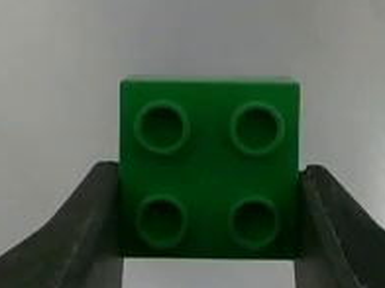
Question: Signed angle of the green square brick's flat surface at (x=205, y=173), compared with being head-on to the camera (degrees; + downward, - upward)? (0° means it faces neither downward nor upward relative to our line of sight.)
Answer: 6

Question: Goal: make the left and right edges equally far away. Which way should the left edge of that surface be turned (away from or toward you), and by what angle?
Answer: turn it 3° toward me

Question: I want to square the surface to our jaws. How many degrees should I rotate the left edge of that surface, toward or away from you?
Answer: turn it 2° toward me

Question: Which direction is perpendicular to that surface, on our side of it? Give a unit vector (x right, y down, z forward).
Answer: (-0.07, 0.07, -1.00)

